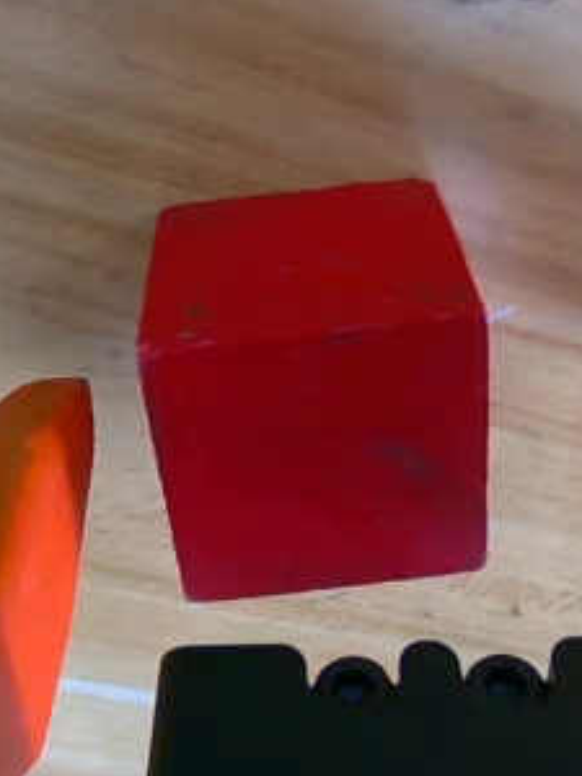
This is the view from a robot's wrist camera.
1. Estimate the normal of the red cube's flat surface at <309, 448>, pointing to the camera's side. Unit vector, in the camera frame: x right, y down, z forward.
(0.06, 0.55, -0.83)
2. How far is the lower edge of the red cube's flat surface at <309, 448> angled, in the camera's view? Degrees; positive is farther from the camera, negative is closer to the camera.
37
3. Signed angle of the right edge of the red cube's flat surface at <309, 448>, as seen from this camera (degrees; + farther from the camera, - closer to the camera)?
5
